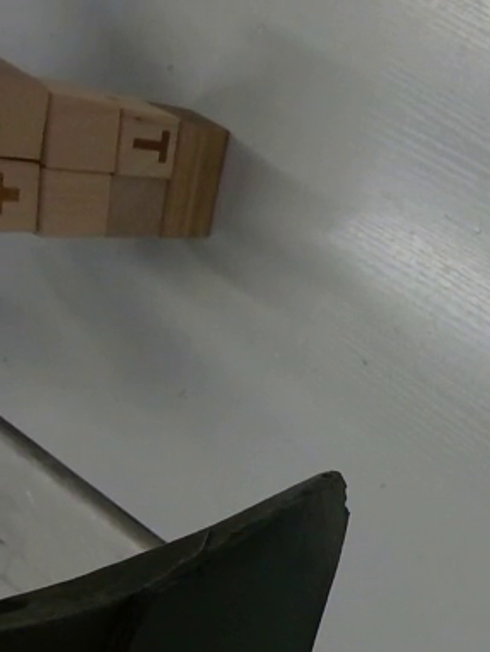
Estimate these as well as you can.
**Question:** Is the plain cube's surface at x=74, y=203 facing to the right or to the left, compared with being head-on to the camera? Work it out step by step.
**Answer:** Normal (right, down, forward): x=0.70, y=0.39, z=-0.60
Result: right

